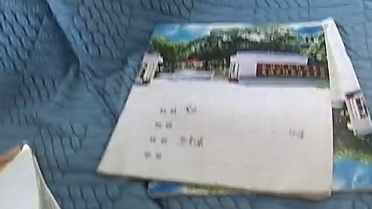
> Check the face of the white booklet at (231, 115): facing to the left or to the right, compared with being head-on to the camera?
Left
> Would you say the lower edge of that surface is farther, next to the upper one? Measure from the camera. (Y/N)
N
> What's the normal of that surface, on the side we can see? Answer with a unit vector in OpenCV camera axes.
x=-0.21, y=-0.72, z=-0.66
